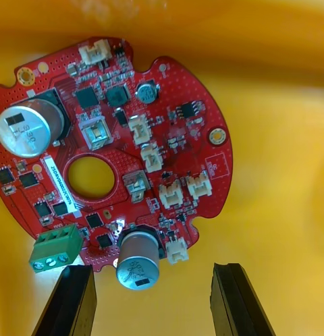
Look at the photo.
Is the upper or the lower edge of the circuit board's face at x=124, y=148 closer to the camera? Upper
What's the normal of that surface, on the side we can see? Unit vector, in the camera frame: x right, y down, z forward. [0.04, 0.42, -0.90]
